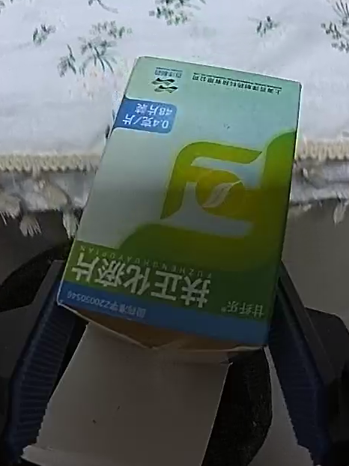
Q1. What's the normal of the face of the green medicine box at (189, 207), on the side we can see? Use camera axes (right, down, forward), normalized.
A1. (-0.07, -0.33, -0.94)

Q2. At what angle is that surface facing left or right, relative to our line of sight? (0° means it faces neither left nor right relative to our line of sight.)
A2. Left by 2 deg.

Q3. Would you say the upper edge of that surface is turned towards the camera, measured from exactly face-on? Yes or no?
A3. No.

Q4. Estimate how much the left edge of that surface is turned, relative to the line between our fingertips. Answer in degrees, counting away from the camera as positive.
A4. 4

